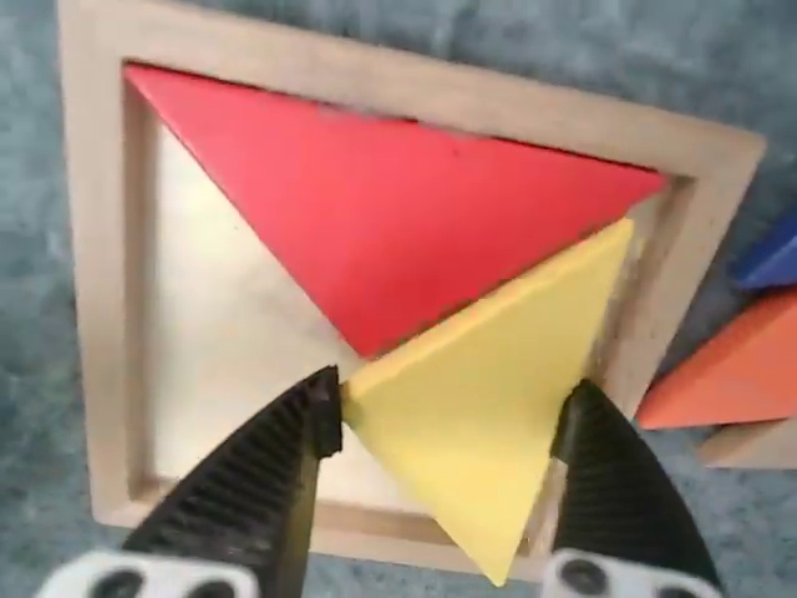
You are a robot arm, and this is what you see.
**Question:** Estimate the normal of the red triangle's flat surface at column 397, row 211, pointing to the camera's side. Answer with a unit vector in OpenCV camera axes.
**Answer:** (0.00, 0.43, -0.90)

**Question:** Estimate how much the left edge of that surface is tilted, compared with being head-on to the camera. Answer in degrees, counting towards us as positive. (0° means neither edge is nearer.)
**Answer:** 0

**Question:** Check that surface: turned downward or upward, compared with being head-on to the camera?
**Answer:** Downward

